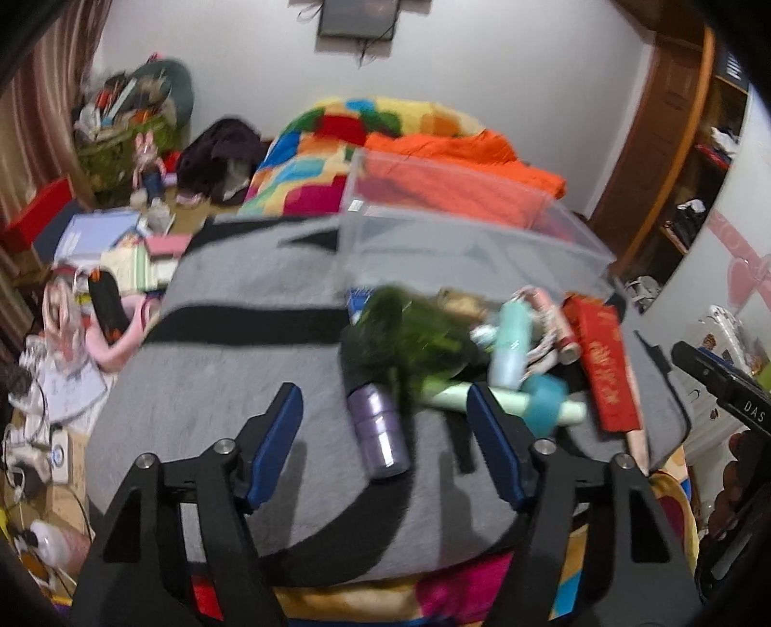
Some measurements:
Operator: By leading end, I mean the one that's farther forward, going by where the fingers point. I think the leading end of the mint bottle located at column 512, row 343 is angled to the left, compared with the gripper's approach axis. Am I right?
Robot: no
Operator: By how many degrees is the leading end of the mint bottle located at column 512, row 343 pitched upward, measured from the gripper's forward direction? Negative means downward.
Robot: 39
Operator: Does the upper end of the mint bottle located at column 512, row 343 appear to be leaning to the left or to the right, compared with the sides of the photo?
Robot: right
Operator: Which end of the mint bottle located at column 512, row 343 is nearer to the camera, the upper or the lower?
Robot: the lower end
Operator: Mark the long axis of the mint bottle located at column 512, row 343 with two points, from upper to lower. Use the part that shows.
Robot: column 519, row 297 and column 504, row 390
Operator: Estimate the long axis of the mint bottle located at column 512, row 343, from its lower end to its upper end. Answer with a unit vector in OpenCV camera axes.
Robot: (0.38, -0.75, 0.55)
